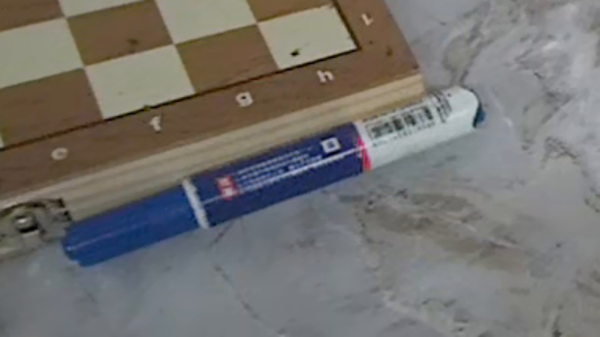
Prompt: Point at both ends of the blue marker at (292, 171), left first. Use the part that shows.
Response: (63, 250) and (480, 106)

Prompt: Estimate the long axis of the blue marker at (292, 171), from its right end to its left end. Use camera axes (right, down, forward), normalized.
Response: x=-0.94, y=0.34, z=-0.03

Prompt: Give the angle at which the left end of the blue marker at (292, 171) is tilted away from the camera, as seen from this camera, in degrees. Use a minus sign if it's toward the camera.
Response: -2

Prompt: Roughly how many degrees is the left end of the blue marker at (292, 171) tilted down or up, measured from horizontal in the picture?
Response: 19 degrees down

